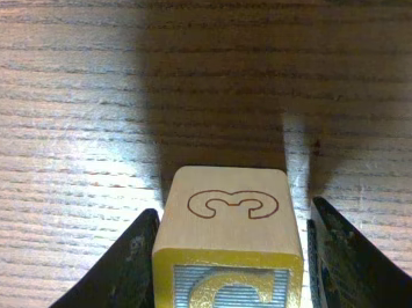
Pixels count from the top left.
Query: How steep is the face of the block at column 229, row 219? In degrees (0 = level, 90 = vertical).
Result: 86 degrees
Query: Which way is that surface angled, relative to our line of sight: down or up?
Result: up
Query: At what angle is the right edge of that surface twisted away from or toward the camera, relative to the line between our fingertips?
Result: 1 degree away
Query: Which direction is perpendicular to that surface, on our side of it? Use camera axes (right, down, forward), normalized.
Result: [-0.01, -0.85, -0.53]
